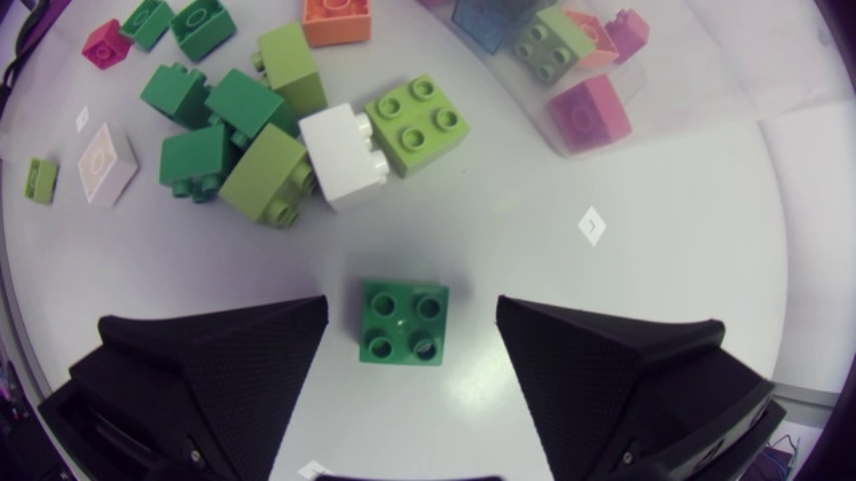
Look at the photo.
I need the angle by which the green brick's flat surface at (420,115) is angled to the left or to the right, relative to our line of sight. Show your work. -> Normal (right, down, forward): [0.14, -0.03, -0.99]
Result: To the right by 8 deg
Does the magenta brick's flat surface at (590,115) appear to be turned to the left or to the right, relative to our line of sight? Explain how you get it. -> Normal (right, down, forward): [-0.76, 0.65, -0.05]
Result: To the left
